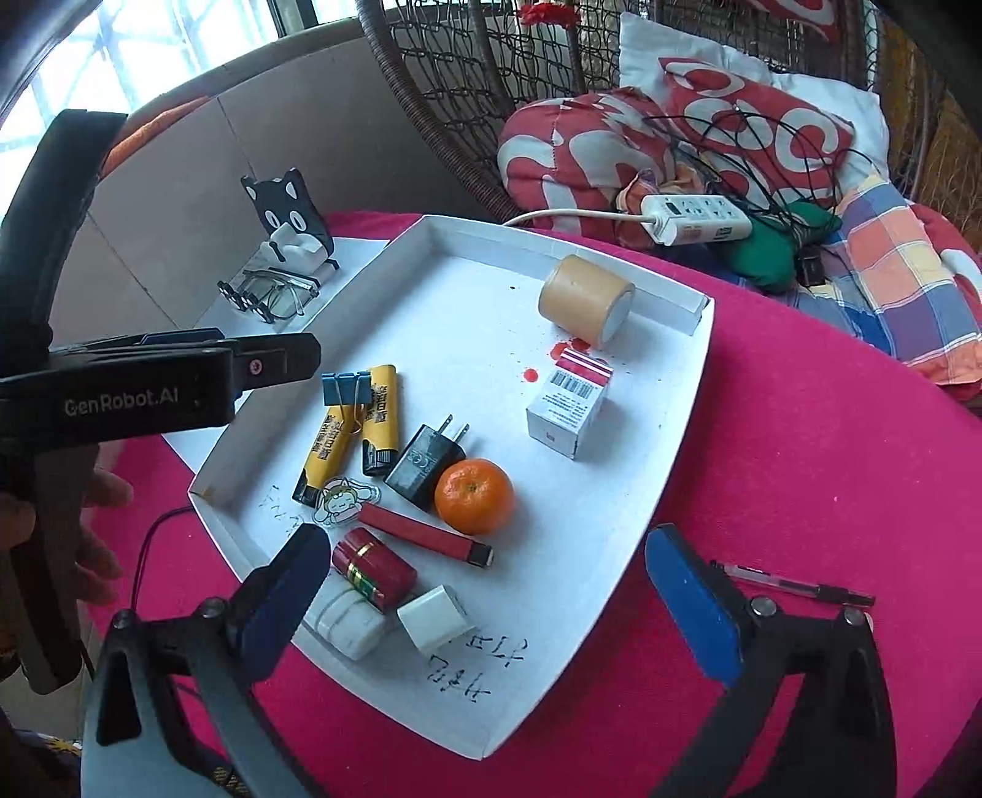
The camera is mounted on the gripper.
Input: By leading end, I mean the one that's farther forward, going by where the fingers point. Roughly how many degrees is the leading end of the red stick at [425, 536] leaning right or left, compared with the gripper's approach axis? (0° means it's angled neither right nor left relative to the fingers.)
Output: 69 deg left
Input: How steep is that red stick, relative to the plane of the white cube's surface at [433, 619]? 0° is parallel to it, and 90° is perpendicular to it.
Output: 4 deg
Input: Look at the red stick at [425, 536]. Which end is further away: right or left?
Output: the left end
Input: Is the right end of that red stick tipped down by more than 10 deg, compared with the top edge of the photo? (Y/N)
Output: Y
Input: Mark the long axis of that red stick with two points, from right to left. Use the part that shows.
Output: [492, 558] and [359, 510]
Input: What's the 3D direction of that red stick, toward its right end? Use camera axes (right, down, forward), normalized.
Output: [0.93, 0.20, -0.30]
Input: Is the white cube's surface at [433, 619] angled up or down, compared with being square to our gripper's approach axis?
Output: up
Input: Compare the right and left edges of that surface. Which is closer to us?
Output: the right edge
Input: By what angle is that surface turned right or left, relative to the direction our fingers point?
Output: 8 deg left
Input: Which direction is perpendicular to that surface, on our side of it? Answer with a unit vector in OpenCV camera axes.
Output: [-0.09, -0.51, -0.86]
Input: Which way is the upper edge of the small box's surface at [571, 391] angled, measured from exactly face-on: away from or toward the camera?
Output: away from the camera
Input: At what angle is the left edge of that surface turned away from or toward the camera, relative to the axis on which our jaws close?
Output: 8 deg away from the camera
